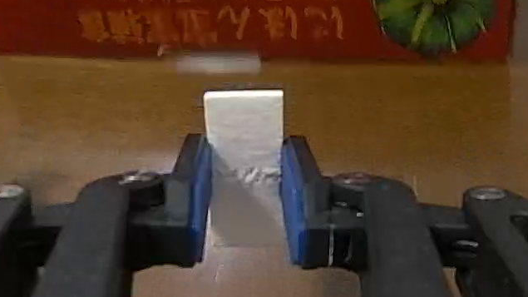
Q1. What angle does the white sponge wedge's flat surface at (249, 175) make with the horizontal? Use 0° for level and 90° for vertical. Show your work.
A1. Normal (right, down, forward): (-0.06, 0.20, -0.98)
Up: (-0.15, -0.75, -0.64)
Result: 61°

